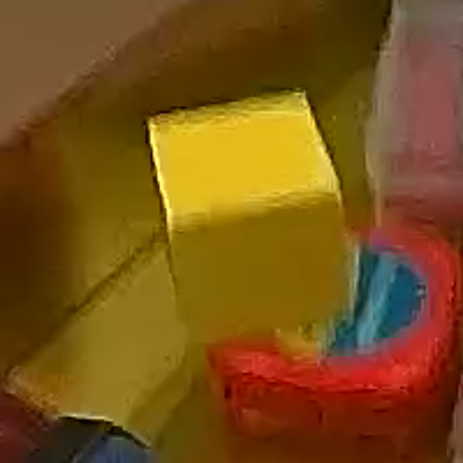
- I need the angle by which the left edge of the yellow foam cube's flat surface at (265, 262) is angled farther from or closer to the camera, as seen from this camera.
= 2° farther
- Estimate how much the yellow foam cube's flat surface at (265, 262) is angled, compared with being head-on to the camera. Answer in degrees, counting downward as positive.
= 37
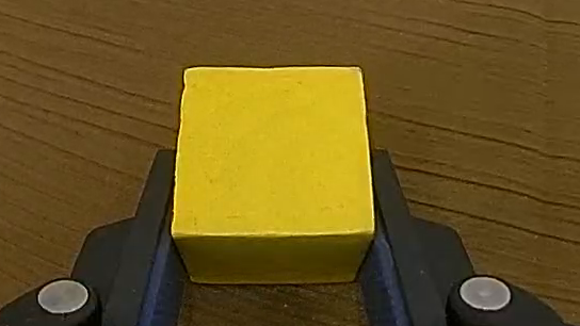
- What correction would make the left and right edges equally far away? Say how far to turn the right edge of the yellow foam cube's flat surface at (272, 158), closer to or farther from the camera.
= 0°
